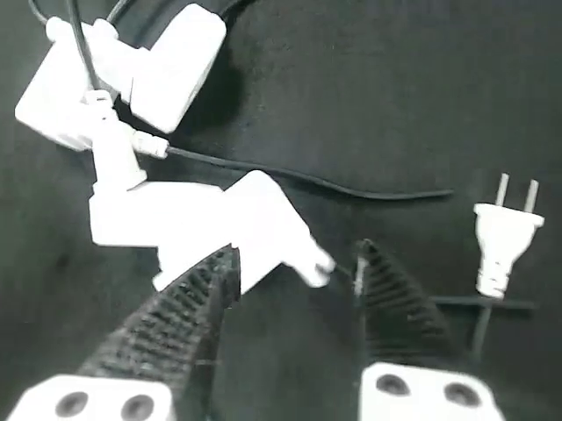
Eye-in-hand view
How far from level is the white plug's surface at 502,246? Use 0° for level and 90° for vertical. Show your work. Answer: Normal (right, down, forward): x=-0.31, y=-0.10, z=-0.95
Up: x=-0.04, y=-0.14, z=-0.99
Result: 16 degrees
